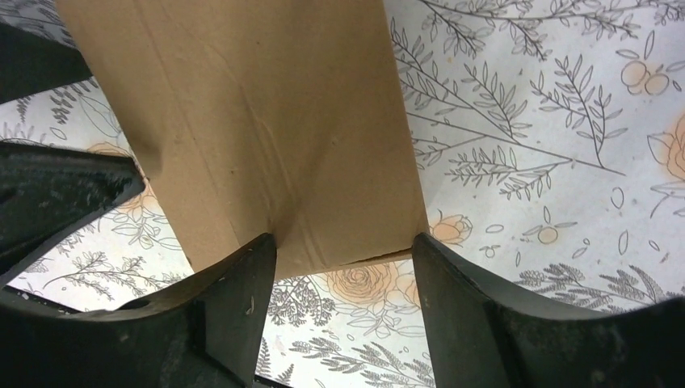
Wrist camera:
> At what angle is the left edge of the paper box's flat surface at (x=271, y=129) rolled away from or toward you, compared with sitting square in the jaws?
Toward by 1 deg.
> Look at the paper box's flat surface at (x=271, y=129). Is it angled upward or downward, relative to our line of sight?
Down.
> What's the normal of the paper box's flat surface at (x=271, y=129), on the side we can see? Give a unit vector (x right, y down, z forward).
(0.00, 0.37, -0.93)
